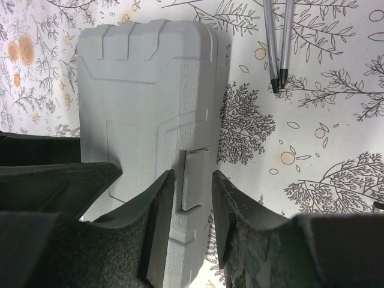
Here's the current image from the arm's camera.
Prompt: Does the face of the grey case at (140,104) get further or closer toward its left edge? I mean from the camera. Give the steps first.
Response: Normal (right, down, forward): [-0.51, 0.19, -0.84]
Result: Further

